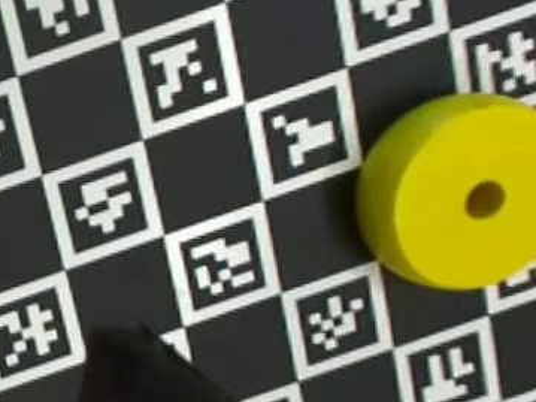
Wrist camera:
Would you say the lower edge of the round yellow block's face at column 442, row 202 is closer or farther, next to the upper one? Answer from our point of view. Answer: farther
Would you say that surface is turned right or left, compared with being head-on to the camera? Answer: right
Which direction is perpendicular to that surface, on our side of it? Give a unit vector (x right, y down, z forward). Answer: (0.56, 0.21, -0.80)
